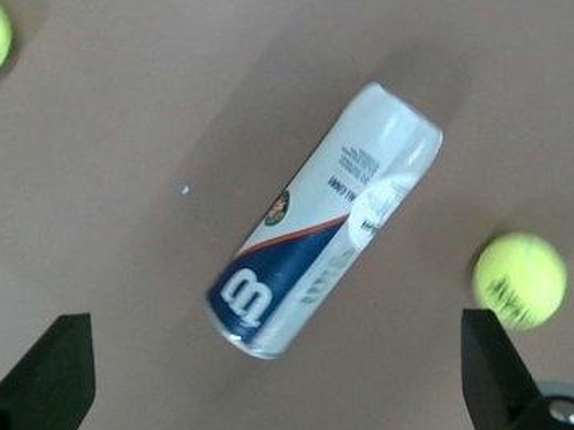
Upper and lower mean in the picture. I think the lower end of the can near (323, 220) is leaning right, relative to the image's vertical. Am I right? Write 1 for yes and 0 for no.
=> 0
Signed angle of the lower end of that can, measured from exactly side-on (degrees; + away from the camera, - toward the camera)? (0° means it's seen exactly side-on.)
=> 13
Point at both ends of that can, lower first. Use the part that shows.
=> (234, 343) and (407, 104)
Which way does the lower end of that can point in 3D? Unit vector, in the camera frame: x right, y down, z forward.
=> [-0.57, 0.78, 0.24]
